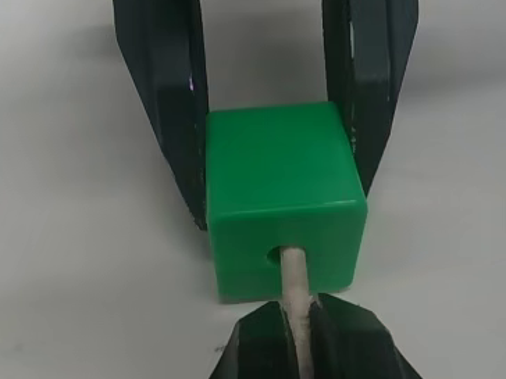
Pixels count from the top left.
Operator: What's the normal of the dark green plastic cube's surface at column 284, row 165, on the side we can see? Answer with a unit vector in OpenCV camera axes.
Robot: (-0.03, -0.69, -0.72)
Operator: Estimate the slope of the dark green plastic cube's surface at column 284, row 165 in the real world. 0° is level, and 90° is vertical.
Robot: 8°
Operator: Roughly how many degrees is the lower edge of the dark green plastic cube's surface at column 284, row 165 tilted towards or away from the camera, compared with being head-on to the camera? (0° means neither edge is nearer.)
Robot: 46° towards
